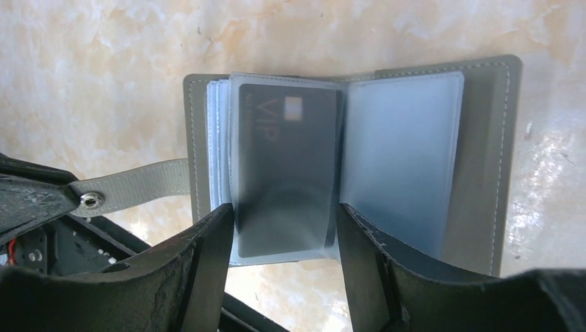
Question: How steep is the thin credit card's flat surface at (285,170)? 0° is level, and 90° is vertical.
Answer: 39 degrees

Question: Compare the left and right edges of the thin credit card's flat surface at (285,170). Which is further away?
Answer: right

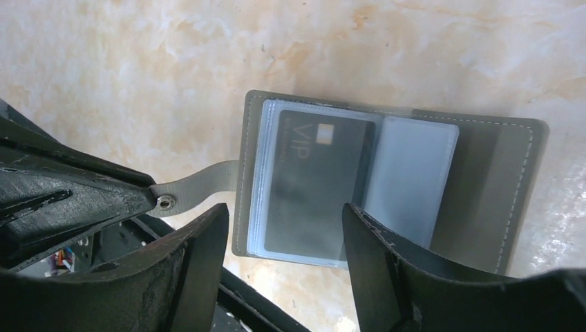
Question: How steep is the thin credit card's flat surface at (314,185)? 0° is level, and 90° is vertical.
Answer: 23 degrees

